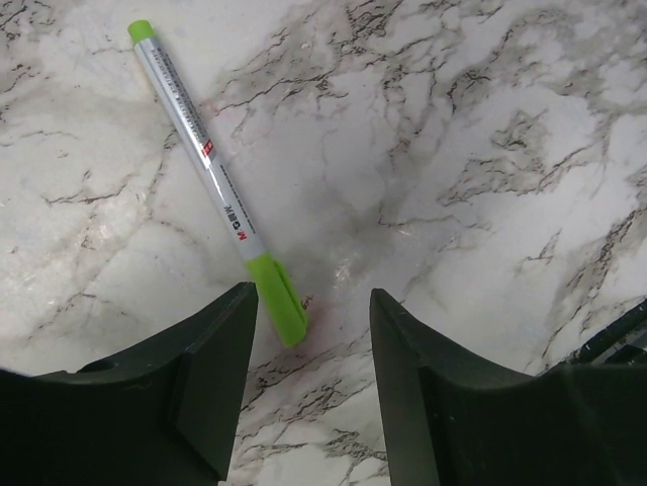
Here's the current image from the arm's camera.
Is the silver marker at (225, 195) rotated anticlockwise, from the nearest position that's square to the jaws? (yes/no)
yes
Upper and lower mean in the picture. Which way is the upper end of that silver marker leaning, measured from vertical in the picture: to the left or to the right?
left
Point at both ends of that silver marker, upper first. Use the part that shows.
(132, 22) and (303, 340)
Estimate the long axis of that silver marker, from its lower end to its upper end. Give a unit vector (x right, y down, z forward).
(-0.45, -0.88, -0.13)
